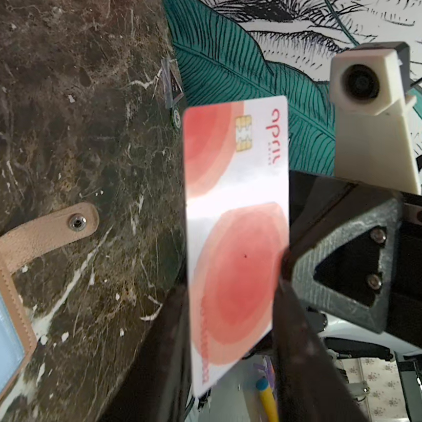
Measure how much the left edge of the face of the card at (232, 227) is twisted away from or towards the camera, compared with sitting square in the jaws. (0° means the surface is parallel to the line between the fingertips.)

towards by 37 deg

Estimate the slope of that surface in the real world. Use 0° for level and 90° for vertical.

45 deg

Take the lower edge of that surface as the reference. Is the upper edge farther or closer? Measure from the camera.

closer

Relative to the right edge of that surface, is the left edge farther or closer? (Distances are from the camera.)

closer

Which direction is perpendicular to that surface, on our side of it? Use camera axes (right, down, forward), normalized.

(0.57, 0.29, -0.77)

